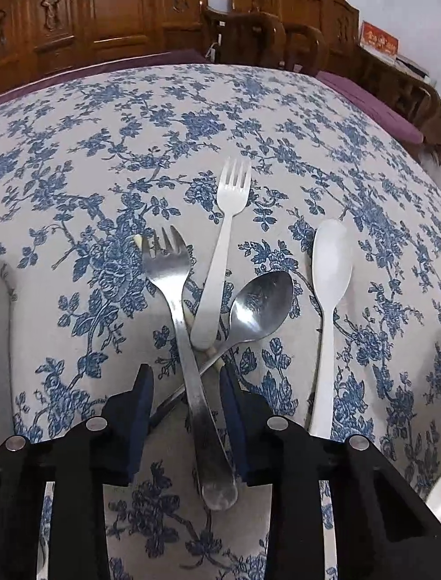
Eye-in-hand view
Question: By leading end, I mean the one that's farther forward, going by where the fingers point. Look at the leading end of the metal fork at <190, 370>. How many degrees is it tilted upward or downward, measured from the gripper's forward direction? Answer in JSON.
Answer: {"direction": "up", "degrees": 51}

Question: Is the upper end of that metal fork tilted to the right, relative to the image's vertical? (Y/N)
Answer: N

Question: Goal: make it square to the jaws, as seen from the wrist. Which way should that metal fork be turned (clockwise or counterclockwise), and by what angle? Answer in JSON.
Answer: {"turn": "CW", "degrees": 16}

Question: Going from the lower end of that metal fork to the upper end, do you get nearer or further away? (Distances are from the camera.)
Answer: Further away.

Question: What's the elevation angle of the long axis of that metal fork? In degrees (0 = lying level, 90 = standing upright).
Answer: 1 degree.

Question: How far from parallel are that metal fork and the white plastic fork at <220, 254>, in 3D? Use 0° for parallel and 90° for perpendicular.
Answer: 25 degrees.

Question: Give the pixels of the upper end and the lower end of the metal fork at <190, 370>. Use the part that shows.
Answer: <159, 228> and <223, 509>

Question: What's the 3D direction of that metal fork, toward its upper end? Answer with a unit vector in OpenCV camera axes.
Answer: [-0.26, -0.87, 0.41]

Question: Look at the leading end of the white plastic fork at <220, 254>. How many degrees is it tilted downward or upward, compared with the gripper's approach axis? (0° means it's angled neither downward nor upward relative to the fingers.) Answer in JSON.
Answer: {"direction": "up", "degrees": 47}

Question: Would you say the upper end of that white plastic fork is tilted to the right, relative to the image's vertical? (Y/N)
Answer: Y

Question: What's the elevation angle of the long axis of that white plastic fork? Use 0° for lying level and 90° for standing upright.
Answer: 2 degrees.

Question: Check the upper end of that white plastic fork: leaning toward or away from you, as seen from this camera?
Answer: Away.

